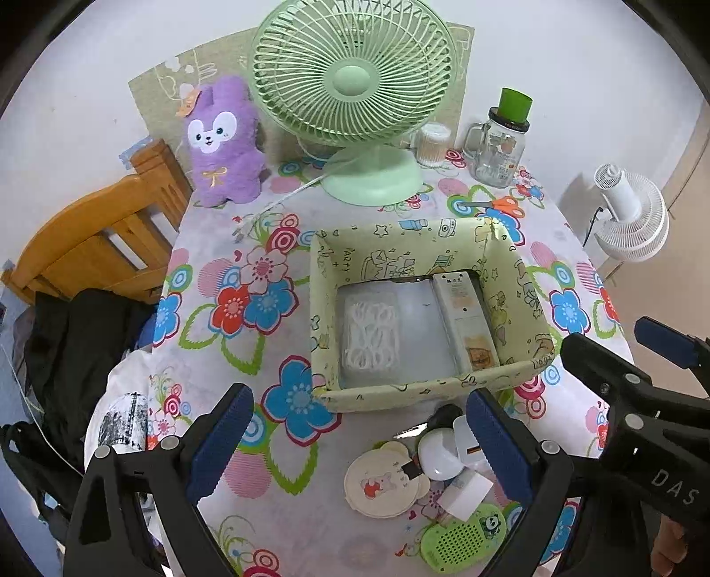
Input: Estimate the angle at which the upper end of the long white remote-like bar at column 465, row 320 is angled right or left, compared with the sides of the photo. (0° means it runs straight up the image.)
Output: 18 deg left
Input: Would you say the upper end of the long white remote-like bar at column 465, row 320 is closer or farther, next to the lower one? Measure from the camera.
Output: farther
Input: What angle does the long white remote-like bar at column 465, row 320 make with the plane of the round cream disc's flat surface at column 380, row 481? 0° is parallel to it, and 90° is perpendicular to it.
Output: 0 deg
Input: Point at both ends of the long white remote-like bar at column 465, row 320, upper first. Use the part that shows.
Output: column 447, row 269 and column 480, row 371
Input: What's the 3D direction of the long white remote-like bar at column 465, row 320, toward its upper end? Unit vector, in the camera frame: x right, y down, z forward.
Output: (-0.14, -0.84, 0.52)
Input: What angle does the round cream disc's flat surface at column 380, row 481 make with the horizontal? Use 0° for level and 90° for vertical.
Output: 2 deg
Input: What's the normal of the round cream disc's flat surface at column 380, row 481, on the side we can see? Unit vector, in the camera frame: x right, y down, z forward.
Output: (-0.08, -0.52, -0.85)
